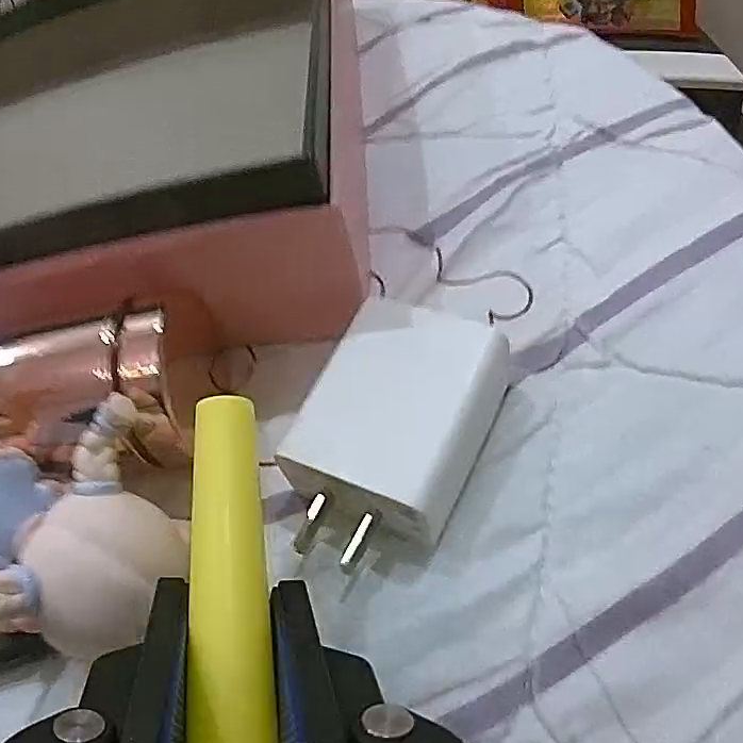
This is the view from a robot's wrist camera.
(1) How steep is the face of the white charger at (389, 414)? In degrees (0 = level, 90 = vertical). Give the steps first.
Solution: Normal (right, down, forward): (-0.16, -0.58, -0.80)
Up: (-0.15, -0.58, -0.80)
Result: 1 deg.
